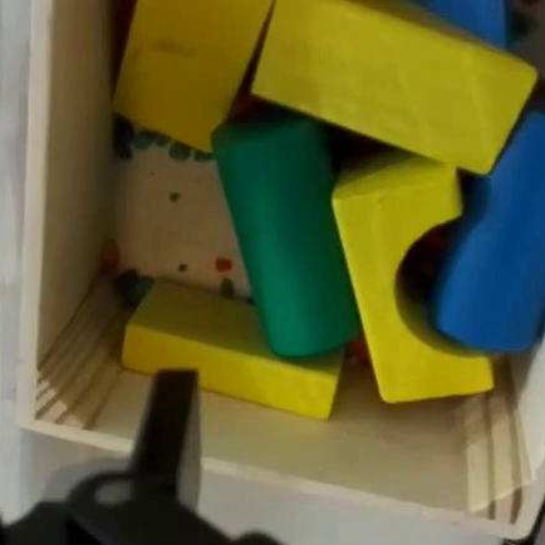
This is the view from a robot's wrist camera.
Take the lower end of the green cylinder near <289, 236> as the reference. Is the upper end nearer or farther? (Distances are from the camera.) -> nearer
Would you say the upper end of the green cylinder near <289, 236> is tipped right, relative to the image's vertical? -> no
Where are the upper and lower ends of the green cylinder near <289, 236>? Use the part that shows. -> <266, 110> and <311, 358>
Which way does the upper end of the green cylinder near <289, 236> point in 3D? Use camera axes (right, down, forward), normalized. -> x=-0.17, y=-0.90, z=-0.39
